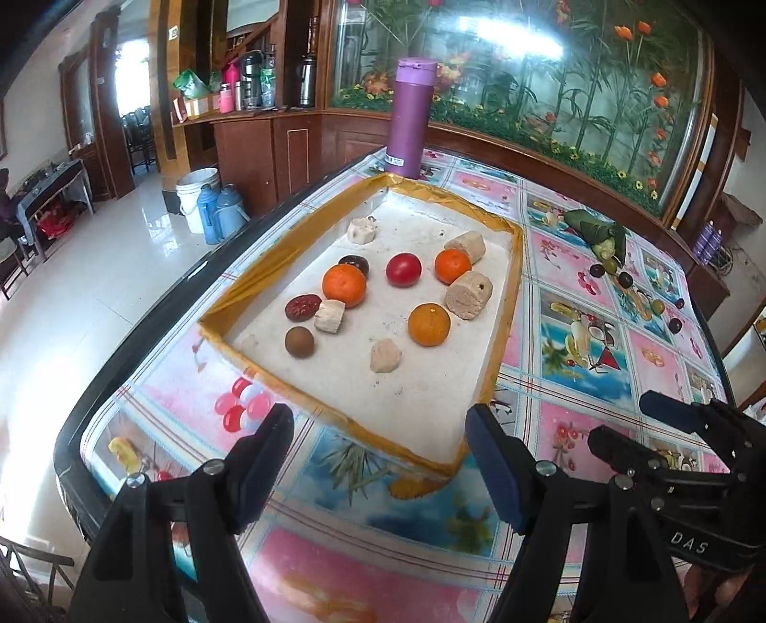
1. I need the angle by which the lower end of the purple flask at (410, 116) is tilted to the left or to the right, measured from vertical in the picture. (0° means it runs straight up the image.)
11 deg to the left
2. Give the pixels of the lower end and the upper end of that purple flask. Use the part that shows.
(398, 176) and (422, 57)
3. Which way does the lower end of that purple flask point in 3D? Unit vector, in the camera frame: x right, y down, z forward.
x=-0.15, y=0.68, z=0.71
